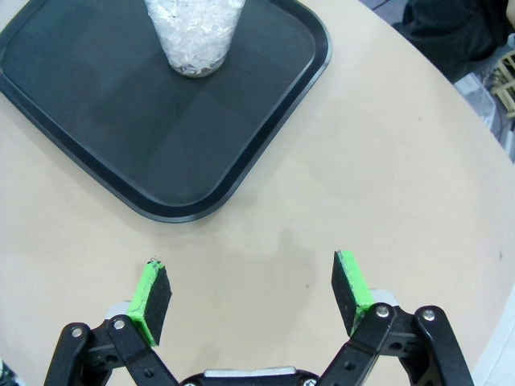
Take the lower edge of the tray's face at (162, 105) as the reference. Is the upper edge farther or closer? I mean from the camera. farther
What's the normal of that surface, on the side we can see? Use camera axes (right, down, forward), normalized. [0.17, -0.08, -0.98]
